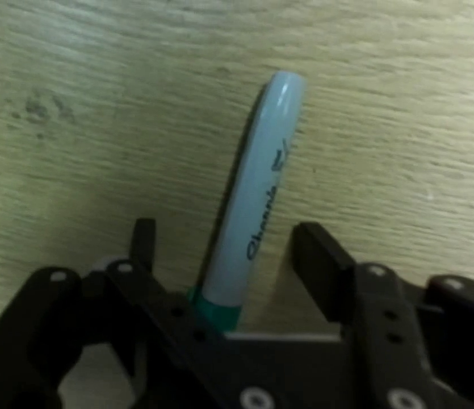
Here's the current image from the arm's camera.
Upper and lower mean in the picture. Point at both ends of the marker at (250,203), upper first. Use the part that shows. (291,72) and (210,326)
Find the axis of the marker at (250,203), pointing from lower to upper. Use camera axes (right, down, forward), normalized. (0.29, -0.95, -0.11)
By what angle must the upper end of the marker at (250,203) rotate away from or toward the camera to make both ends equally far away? Turn it away from the camera by 6 degrees
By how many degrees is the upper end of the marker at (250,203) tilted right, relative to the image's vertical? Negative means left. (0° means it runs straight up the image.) 18
